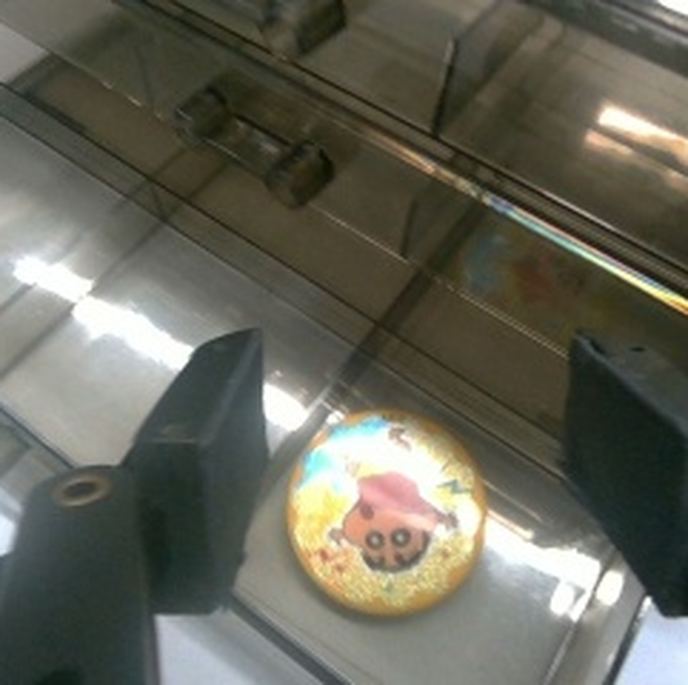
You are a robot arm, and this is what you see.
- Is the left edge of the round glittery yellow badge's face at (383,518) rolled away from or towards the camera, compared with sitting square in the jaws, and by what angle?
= 3 degrees towards
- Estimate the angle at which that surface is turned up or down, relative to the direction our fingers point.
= 45 degrees up
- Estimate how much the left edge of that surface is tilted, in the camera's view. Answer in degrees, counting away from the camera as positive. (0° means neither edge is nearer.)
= -6
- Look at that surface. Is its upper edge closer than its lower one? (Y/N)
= N
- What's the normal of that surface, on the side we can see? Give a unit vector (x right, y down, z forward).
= (0.04, -0.46, -0.89)
